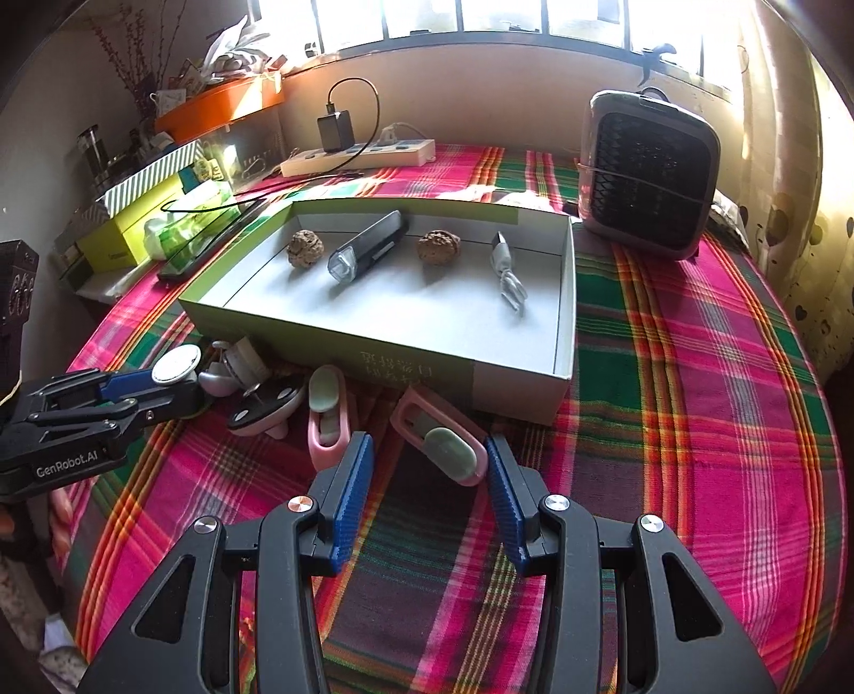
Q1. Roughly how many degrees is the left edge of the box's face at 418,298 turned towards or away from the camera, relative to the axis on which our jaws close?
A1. 6 degrees away

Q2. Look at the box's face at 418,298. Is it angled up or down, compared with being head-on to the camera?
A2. up

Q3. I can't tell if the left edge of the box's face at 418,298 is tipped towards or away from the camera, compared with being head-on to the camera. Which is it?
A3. away

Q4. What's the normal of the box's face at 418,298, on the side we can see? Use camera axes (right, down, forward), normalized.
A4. x=-0.09, y=-0.65, z=-0.75

